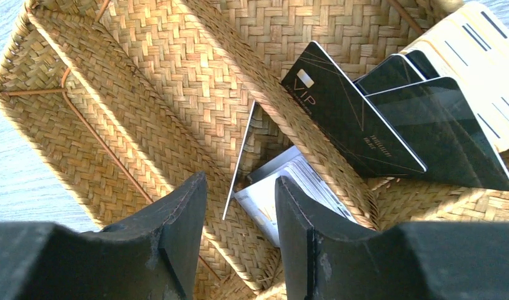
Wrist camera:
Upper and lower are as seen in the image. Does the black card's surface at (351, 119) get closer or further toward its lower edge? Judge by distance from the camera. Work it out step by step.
Normal (right, down, forward): (-0.74, 0.62, -0.25)
Result: further
